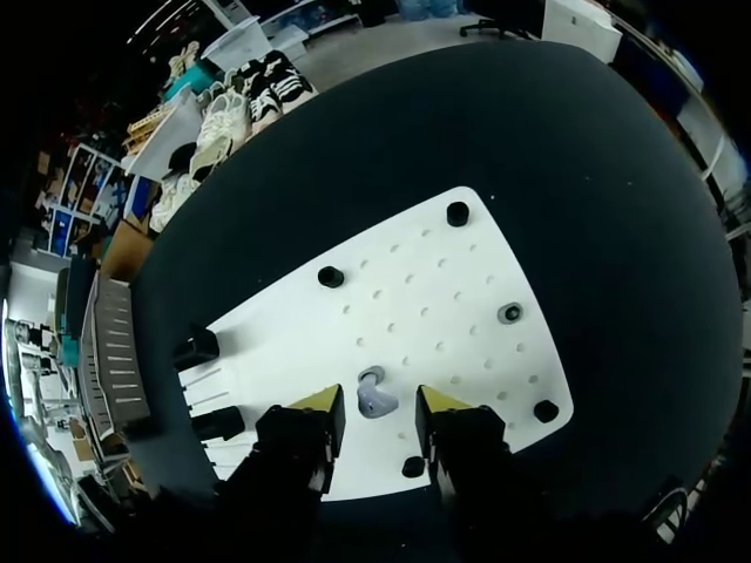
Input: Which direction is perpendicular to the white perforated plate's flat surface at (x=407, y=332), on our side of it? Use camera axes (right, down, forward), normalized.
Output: [-0.26, -0.18, -0.95]
